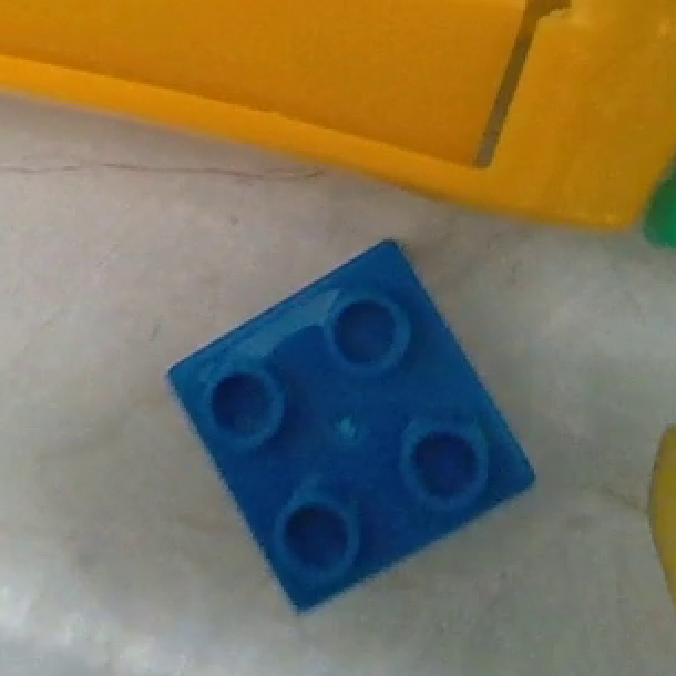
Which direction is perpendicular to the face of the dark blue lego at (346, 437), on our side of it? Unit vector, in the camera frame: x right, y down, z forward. [-0.11, 0.08, -0.99]
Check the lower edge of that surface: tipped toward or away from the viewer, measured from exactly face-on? away from the viewer
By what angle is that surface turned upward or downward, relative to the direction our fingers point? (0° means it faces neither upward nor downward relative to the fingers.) 34 degrees upward
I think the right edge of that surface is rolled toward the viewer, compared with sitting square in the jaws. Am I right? yes
